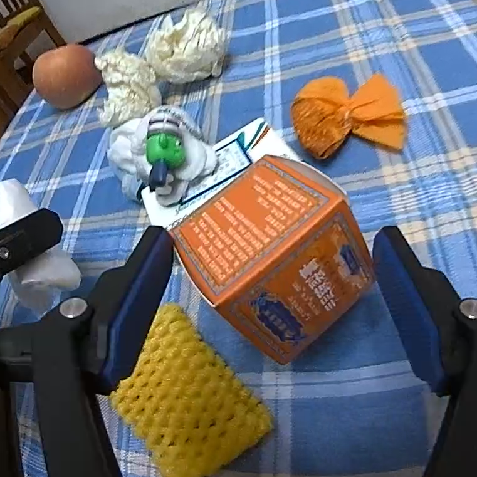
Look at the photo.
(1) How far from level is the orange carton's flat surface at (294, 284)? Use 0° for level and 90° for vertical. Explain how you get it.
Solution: Normal (right, down, forward): [0.41, 0.46, -0.79]
Up: [-0.37, -0.48, -0.80]
Result: 75°.
